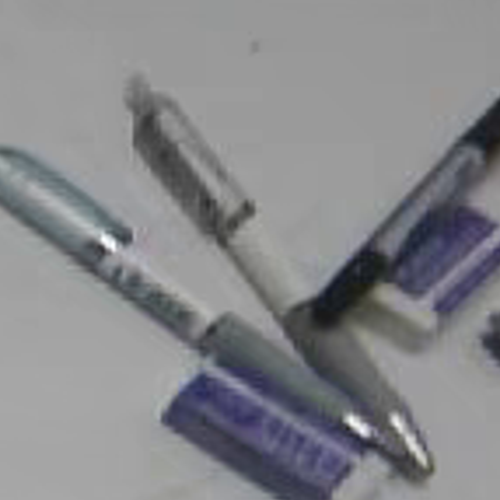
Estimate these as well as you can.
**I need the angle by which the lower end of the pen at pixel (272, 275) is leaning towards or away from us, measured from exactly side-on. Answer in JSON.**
{"direction": "towards", "degrees": 29}

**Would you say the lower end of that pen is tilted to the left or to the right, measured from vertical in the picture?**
Right

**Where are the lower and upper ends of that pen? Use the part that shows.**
(429, 475) and (124, 86)

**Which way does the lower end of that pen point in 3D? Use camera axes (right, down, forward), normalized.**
x=0.51, y=0.71, z=-0.49

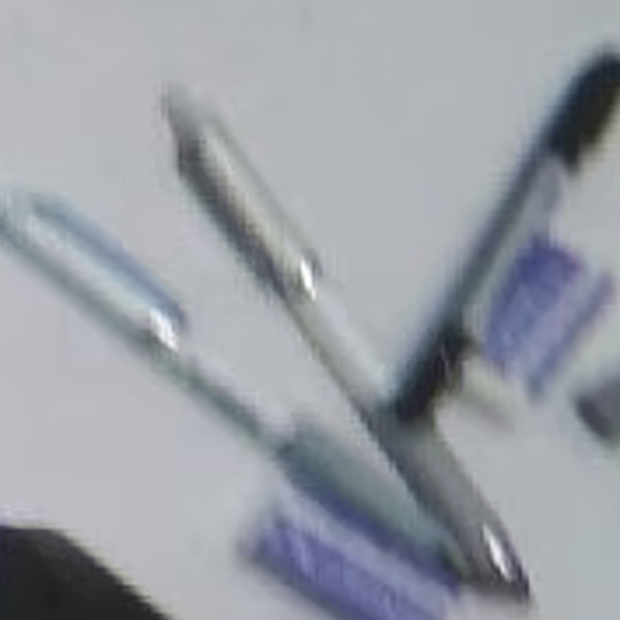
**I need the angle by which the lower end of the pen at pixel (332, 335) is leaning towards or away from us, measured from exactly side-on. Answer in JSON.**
{"direction": "towards", "degrees": 10}

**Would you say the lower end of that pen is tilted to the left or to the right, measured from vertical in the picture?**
Right

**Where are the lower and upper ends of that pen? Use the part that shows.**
(521, 600) and (162, 97)

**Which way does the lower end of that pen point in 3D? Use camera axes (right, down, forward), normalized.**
x=0.53, y=0.83, z=-0.18

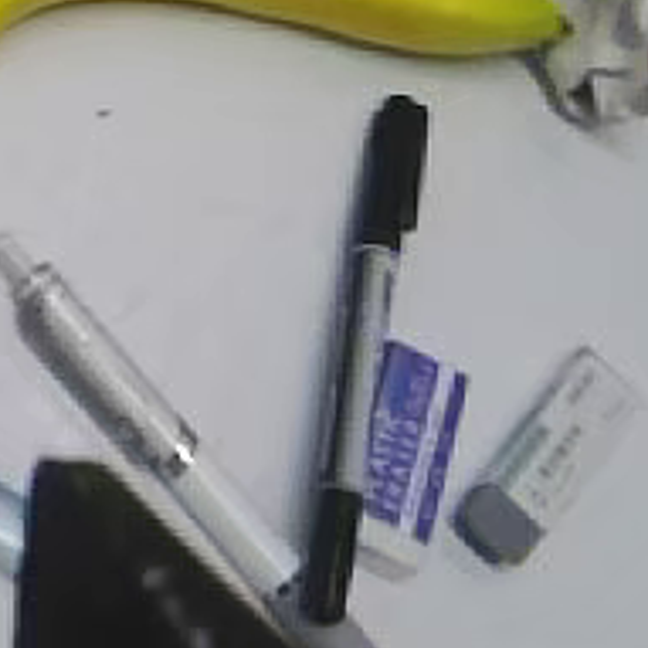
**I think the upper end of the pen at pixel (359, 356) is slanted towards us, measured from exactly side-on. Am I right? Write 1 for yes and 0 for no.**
0

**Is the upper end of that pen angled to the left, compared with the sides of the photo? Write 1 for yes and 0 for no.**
0

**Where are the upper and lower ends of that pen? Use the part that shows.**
(401, 96) and (317, 623)

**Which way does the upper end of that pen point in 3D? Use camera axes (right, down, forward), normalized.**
x=0.15, y=-0.82, z=0.55

